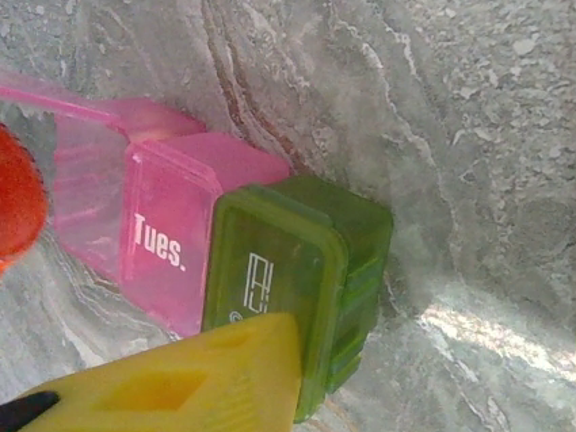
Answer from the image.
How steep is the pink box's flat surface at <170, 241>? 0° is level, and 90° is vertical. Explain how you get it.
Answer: Normal (right, down, forward): [-0.64, 0.23, -0.73]
Up: [-0.67, 0.26, -0.69]
Result: 3°
